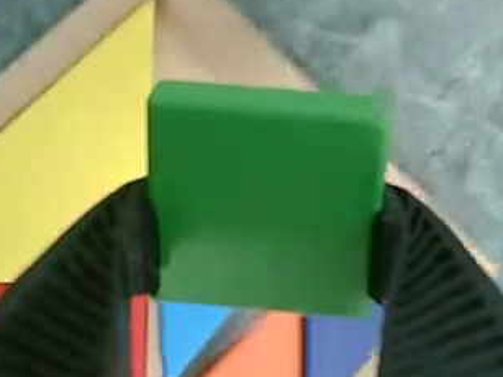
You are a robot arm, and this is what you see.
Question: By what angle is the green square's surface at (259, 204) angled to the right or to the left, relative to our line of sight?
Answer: left by 8 degrees

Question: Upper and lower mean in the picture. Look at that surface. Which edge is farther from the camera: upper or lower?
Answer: lower

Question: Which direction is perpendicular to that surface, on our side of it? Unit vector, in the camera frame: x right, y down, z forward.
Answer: (-0.13, 0.46, -0.88)

